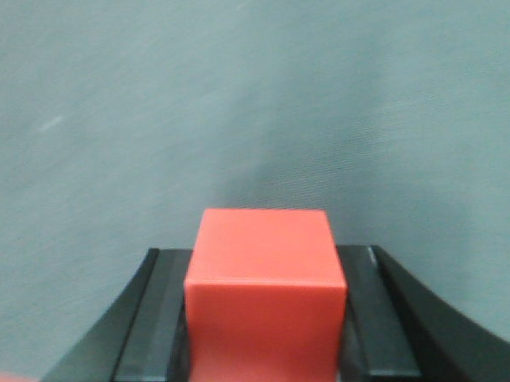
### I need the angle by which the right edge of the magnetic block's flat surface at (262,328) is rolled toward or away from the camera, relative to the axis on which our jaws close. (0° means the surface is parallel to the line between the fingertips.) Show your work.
Normal (right, down, forward): [-0.03, 0.44, -0.90]
Line between the fingertips: [1.00, 0.02, 0.01]
Result: toward the camera by 2°

